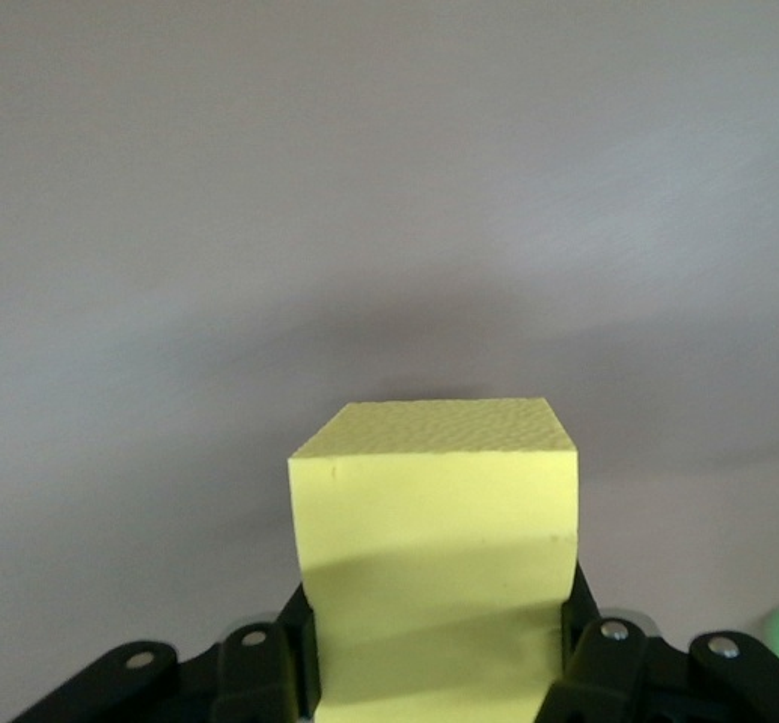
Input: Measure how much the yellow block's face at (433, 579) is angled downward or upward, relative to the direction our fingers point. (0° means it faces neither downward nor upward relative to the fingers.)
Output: 2 deg downward
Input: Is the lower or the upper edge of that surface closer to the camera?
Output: the upper edge
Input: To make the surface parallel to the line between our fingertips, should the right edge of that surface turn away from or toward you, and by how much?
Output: 0 deg
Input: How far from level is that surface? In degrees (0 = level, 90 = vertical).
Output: 3 deg
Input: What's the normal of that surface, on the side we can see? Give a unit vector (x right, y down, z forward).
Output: [-0.15, 0.15, -0.98]
